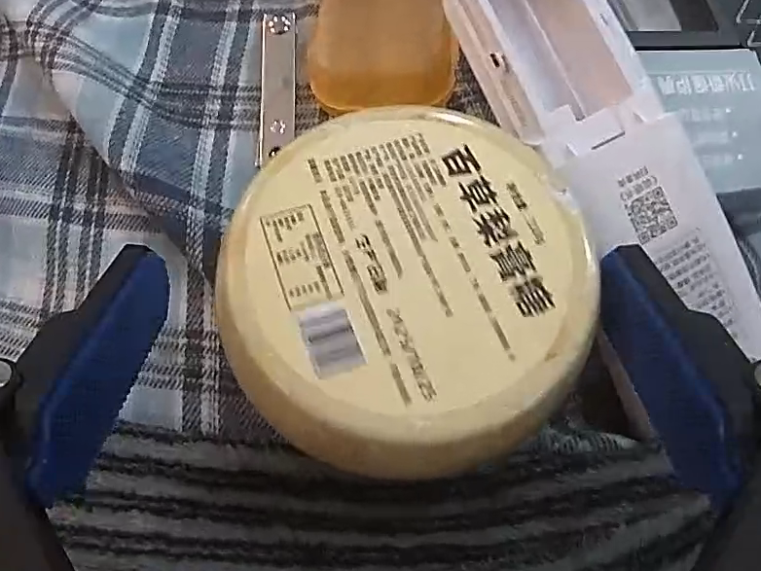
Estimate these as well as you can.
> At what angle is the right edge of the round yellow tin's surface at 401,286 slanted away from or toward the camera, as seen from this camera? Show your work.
Normal (right, down, forward): (-0.01, -0.33, -0.95)
Result: 1 deg away from the camera
